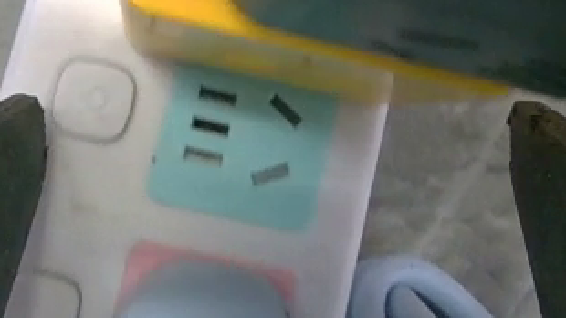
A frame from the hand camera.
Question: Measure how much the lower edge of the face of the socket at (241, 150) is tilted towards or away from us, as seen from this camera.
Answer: 3° away

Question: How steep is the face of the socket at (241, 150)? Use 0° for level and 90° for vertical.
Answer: 8°

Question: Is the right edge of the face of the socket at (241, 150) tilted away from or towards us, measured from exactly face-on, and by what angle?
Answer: 6° away

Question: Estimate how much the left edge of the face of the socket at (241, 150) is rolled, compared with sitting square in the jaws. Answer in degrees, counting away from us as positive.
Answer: -11

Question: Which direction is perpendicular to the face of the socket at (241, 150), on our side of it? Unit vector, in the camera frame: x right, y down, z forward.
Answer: [0.16, 0.07, -0.98]

